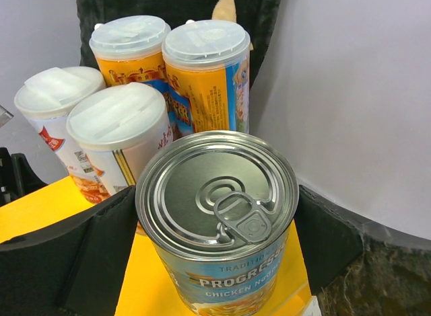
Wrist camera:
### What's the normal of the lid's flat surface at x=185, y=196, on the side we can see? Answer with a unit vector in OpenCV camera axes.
[-0.06, -0.70, -0.71]

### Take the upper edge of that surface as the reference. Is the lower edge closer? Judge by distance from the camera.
yep

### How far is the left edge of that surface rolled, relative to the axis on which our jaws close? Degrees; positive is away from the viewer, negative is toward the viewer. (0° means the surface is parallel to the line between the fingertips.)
3

